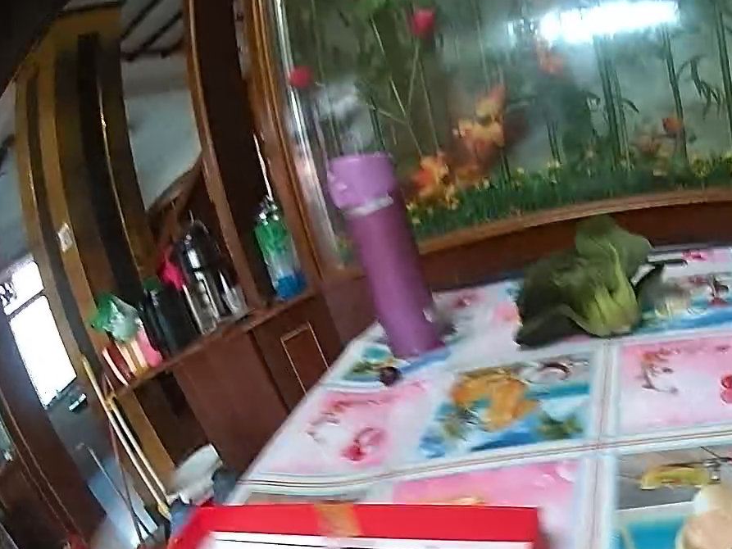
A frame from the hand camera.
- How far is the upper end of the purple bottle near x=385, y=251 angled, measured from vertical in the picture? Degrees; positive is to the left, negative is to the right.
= 17
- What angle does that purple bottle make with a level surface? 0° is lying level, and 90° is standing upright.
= 90 degrees
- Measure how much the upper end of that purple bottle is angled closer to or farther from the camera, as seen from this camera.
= closer by 7 degrees
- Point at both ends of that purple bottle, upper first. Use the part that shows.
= x=358, y=148 and x=419, y=355
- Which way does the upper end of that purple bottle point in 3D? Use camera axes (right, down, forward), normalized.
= x=-0.35, y=-0.93, z=-0.15
